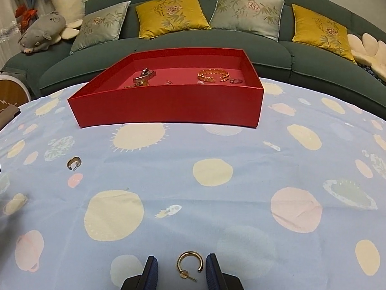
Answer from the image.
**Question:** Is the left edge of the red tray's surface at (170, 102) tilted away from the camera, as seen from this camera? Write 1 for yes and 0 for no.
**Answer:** 1

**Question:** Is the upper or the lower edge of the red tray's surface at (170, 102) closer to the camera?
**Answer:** The upper edge

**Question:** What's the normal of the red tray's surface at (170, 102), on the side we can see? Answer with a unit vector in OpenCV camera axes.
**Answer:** x=-0.14, y=0.63, z=-0.76

